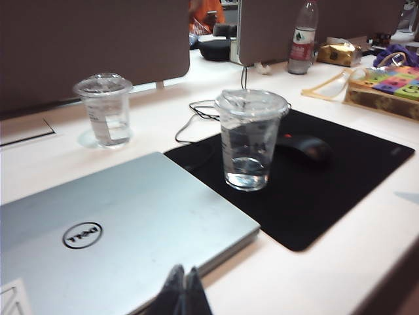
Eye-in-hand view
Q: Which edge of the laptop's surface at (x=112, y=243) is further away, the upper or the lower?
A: upper
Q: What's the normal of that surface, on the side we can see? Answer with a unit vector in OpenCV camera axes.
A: (0.01, -0.86, -0.50)
